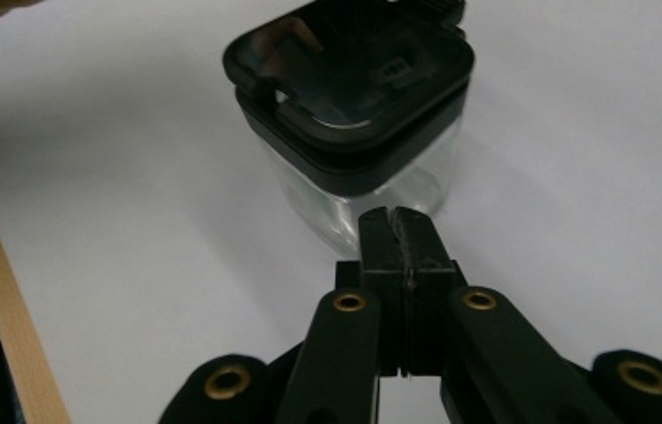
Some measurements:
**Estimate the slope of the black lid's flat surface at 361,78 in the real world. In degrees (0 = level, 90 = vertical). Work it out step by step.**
Normal (right, down, forward): x=-0.15, y=-0.56, z=-0.82
Up: x=-0.15, y=-0.49, z=-0.86
Result: 4°.

